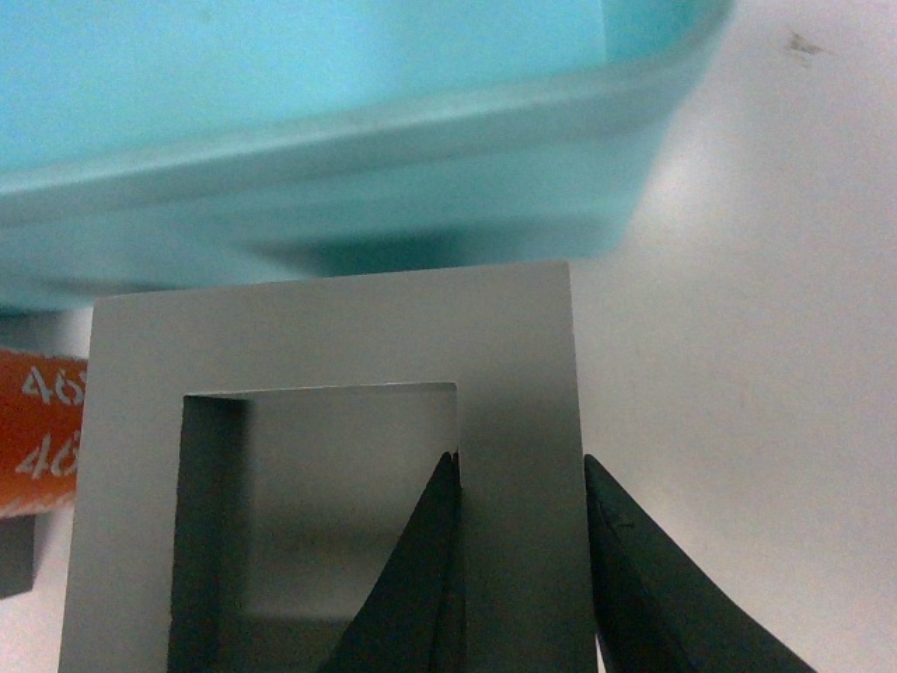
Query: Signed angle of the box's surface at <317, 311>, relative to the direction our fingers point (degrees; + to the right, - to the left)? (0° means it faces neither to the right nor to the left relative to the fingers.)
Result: -12
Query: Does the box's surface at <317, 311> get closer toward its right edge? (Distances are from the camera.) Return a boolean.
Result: true
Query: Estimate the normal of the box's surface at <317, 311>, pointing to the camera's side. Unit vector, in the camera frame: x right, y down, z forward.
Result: (-0.15, -0.19, -0.97)
